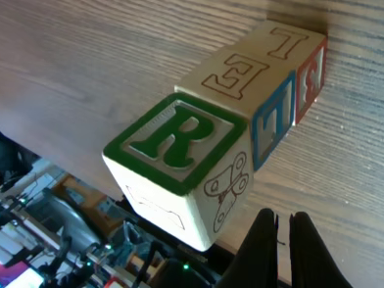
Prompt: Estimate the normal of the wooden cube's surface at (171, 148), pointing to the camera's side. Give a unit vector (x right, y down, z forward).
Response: (-0.17, -0.62, -0.76)

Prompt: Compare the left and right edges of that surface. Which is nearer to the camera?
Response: right

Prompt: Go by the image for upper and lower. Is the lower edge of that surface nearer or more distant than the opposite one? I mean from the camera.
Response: nearer

